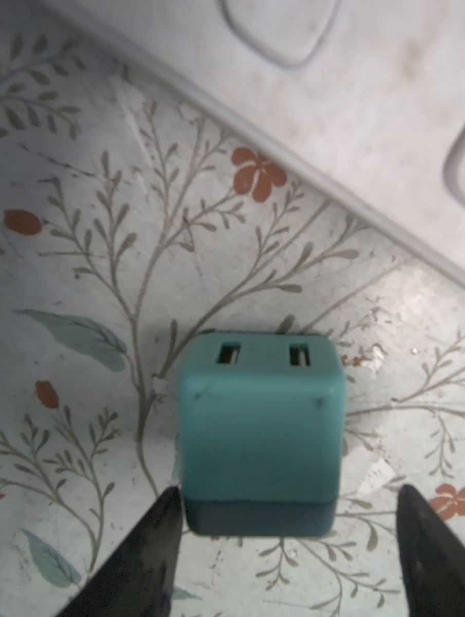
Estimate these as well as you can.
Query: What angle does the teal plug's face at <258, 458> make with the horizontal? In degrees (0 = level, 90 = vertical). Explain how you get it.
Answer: Normal (right, down, forward): x=-0.14, y=0.27, z=-0.95
Up: x=-0.13, y=0.36, z=-0.92
Result: 5°
